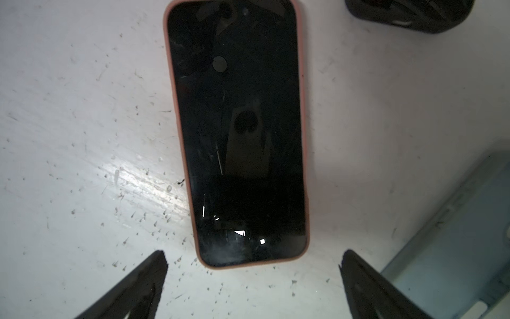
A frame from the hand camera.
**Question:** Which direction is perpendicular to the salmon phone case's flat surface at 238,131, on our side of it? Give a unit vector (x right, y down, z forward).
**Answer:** (0.06, 0.16, -0.99)

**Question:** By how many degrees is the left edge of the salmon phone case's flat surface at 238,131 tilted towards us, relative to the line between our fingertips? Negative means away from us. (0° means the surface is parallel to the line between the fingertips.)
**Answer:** 3

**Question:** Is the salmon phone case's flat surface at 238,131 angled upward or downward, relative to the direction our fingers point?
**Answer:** up

